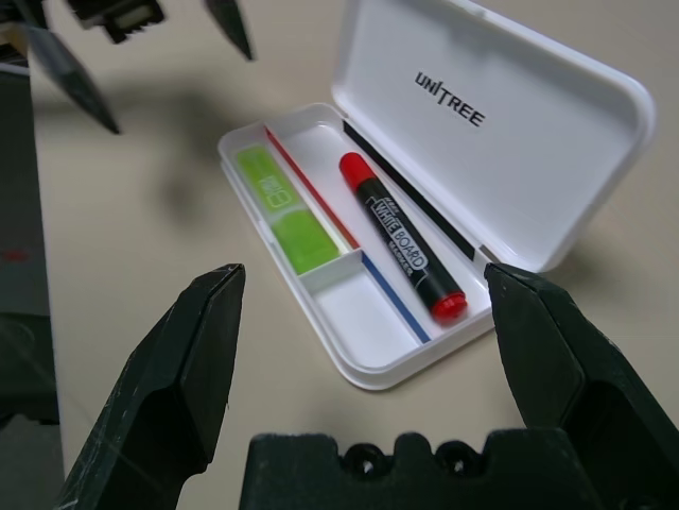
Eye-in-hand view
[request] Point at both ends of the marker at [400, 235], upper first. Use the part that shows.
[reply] [345, 155] and [456, 317]
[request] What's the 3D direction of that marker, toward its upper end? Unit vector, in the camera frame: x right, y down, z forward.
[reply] x=-0.37, y=-0.70, z=0.61
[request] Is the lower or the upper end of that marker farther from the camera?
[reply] Upper
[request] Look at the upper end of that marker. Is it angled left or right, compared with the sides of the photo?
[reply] Left
